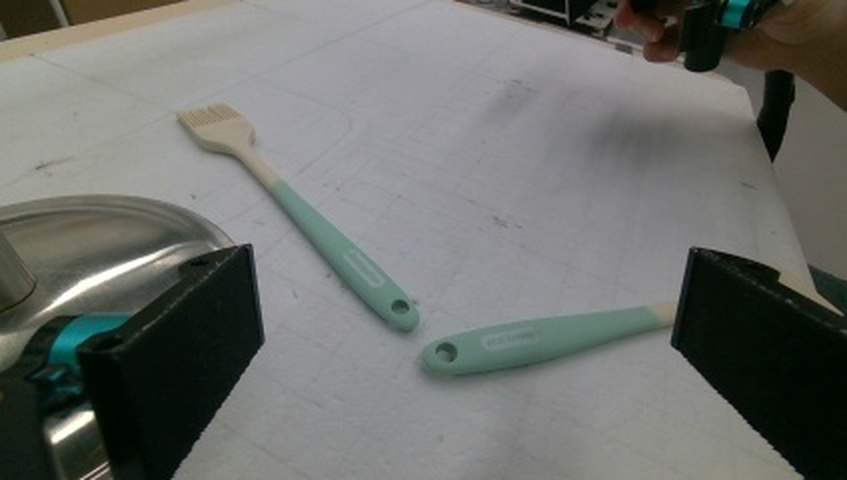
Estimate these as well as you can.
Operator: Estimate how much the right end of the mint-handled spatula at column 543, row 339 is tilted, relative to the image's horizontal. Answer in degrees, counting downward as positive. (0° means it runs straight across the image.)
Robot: -11
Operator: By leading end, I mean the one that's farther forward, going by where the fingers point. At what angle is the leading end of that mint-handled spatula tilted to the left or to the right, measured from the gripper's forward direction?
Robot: Right by 70°
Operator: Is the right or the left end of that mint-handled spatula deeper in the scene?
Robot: Right
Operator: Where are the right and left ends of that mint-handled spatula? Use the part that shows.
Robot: column 679, row 313 and column 423, row 362
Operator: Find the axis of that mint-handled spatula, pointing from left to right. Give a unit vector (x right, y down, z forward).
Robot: [0.94, -0.08, 0.34]
